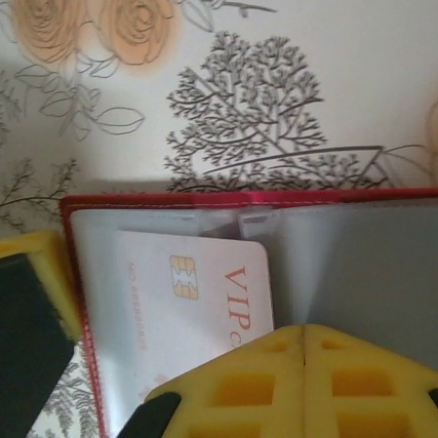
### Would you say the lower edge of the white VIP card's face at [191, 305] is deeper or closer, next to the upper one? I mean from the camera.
deeper

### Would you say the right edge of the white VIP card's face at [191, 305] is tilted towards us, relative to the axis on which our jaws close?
yes

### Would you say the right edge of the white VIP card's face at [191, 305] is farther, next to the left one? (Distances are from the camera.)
no

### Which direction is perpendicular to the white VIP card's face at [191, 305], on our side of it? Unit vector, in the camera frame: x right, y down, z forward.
[-0.63, 0.23, -0.75]

